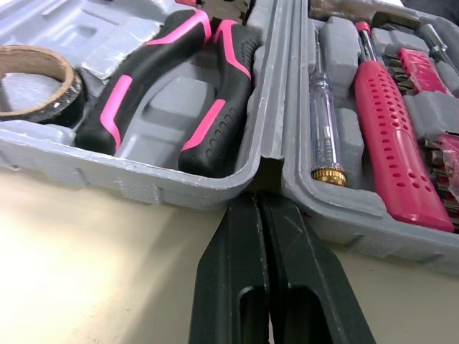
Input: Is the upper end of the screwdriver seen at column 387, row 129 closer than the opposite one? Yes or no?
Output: No.
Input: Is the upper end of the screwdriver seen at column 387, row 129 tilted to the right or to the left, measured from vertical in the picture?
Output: Left.
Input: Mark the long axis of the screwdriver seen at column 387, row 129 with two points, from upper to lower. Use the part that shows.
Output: column 356, row 23 and column 417, row 236
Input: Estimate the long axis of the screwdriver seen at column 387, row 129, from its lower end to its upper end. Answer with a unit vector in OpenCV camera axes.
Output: (0.17, -0.75, 0.64)
